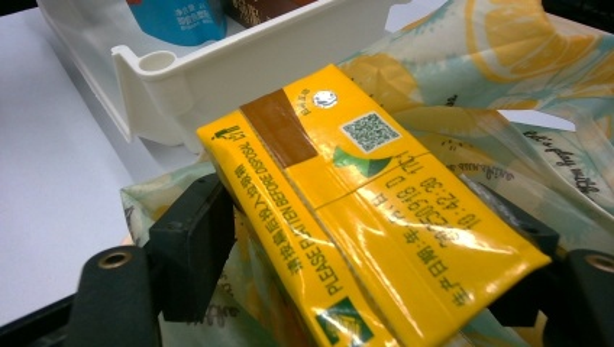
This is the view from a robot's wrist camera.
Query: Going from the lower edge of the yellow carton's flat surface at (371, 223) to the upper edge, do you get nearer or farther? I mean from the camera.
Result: farther
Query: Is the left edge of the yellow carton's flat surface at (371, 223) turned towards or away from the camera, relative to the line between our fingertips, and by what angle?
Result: away by 4 degrees
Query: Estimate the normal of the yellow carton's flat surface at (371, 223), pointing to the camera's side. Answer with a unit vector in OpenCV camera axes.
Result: [-0.06, -0.52, -0.85]
